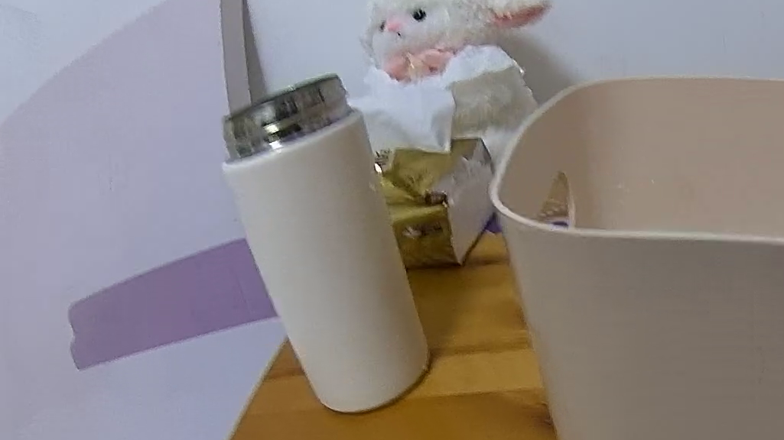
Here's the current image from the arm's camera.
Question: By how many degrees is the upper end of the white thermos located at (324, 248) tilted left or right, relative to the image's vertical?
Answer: left by 17 degrees

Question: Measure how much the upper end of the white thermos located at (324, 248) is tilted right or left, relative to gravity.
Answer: right by 2 degrees

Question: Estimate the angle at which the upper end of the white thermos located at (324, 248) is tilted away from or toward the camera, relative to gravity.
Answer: toward the camera by 1 degree

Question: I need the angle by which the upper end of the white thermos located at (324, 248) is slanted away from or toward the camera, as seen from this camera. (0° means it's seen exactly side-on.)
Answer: toward the camera by 24 degrees

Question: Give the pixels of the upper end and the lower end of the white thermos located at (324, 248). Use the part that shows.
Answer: (283, 90) and (379, 406)

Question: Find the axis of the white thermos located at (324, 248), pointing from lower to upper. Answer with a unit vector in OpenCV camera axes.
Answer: (-0.23, -0.90, -0.36)

